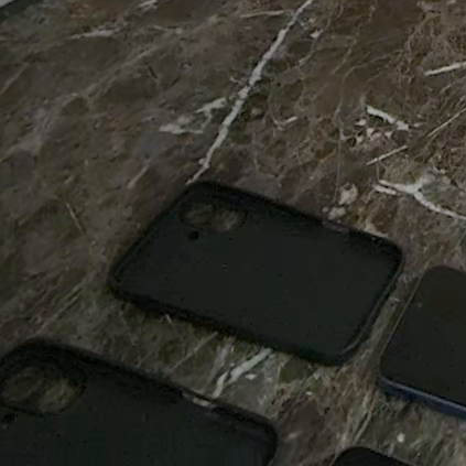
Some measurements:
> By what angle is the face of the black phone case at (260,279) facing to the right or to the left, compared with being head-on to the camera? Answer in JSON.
{"direction": "left", "degrees": 3}
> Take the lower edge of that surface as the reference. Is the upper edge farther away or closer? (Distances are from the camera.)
farther away
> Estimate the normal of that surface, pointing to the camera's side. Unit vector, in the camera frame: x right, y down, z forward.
x=-0.05, y=-0.68, z=-0.73
